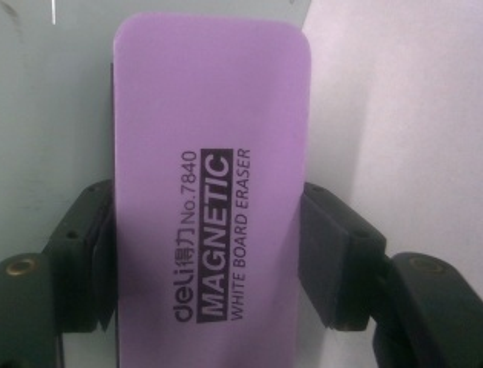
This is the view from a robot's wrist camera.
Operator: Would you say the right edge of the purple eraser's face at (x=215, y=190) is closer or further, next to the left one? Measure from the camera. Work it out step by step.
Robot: Normal (right, down, forward): (0.32, 0.06, -0.95)
Result: further
